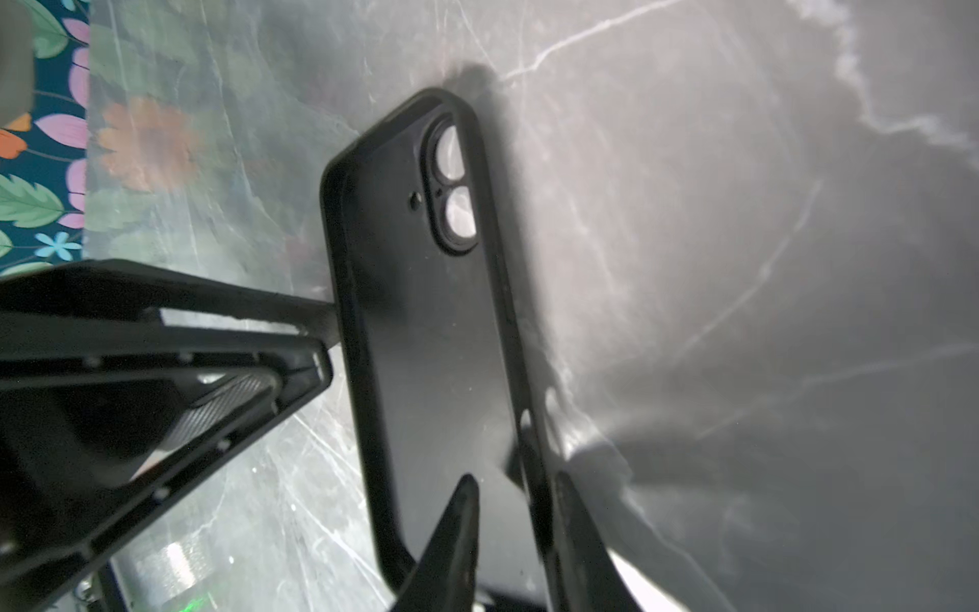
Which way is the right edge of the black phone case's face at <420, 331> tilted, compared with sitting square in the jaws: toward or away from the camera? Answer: toward the camera
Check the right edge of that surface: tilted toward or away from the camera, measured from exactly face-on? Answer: toward the camera
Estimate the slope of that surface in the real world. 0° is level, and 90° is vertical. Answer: 2 deg
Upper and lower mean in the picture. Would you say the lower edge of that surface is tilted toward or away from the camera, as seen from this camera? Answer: away from the camera
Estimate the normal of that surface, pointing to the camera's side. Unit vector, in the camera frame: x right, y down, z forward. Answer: x=-0.56, y=0.09, z=-0.82
